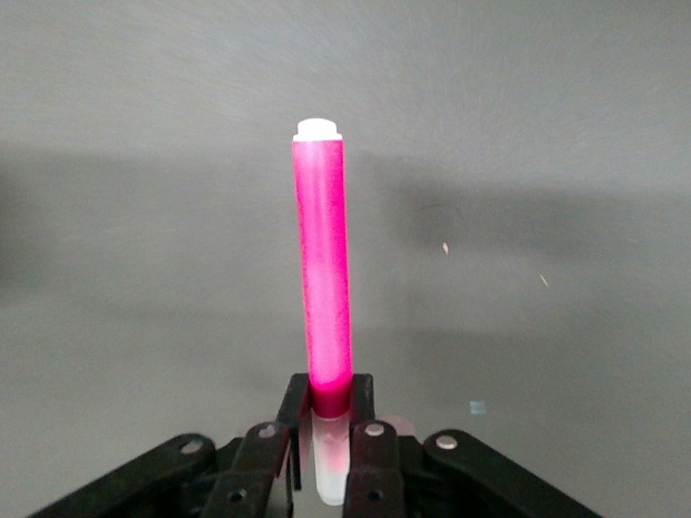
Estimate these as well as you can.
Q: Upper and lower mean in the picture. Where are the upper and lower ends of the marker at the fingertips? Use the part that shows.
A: x=317, y=119 and x=335, y=504
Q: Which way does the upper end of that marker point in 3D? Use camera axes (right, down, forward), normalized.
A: (-0.03, -0.96, -0.26)
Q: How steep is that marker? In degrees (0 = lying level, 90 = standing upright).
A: 1 degree.
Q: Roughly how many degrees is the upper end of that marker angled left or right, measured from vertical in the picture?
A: 3 degrees left.
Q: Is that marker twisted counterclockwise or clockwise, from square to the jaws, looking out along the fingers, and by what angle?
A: 0 degrees.
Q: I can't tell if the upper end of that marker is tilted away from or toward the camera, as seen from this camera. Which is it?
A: Toward the camera.
